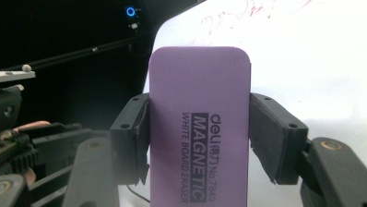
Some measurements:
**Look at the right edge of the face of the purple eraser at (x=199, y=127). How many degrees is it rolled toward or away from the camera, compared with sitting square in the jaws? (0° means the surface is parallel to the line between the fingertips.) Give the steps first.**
Normal (right, down, forward): [-0.02, -0.01, -1.00]
Line between the fingertips: [1.00, 0.01, 0.02]
Result: 2 degrees toward the camera

